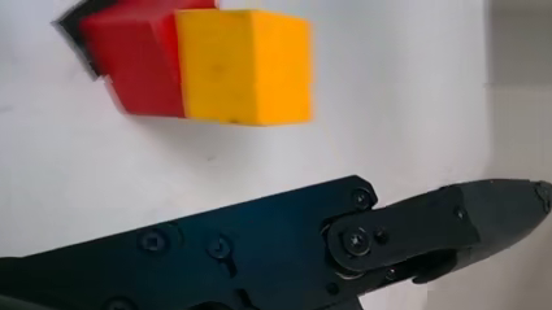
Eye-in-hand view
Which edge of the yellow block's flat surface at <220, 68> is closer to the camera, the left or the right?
right

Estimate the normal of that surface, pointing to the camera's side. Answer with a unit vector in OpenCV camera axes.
[-0.59, 0.17, -0.79]

